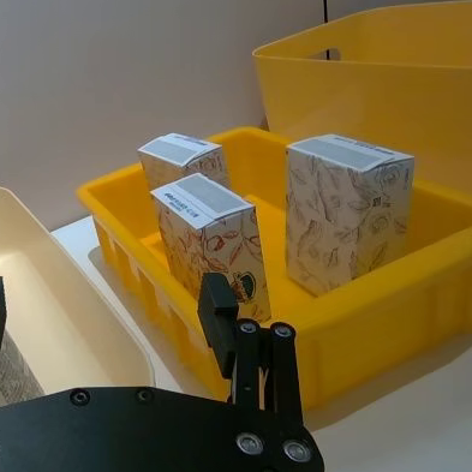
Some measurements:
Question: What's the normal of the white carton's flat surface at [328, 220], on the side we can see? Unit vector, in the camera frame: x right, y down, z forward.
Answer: (-0.83, 0.30, -0.48)

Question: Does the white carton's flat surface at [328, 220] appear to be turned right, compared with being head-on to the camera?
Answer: no

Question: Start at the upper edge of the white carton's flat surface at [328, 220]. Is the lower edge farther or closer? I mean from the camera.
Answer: farther

